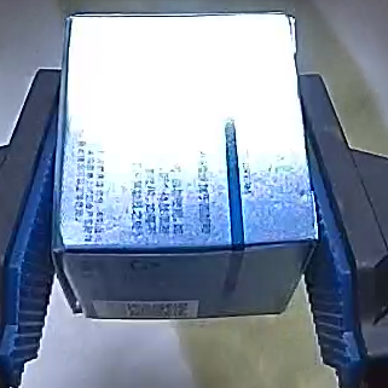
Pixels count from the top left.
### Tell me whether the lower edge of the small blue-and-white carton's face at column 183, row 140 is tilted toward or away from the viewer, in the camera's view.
Toward the viewer.

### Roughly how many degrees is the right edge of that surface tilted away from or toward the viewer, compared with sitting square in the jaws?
Away from the viewer by 1°.

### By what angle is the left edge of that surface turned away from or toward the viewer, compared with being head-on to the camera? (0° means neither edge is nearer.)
Toward the viewer by 2°.

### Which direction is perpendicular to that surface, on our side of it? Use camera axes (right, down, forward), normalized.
x=0.04, y=-0.29, z=-0.96

